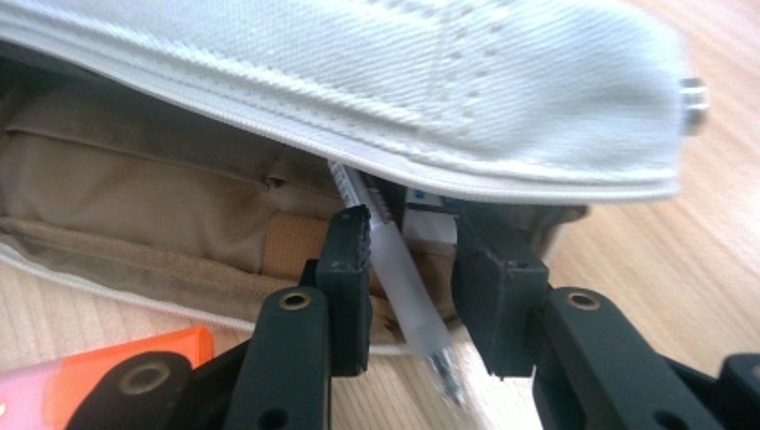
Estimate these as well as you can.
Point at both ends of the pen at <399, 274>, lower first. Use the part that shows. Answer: <458, 407> and <346, 153>
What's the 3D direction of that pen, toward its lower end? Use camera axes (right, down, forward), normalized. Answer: [0.39, 0.88, -0.28]
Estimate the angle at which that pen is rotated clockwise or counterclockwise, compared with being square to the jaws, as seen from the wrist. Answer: Counterclockwise by 28 degrees.
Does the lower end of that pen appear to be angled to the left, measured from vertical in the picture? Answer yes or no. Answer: No.
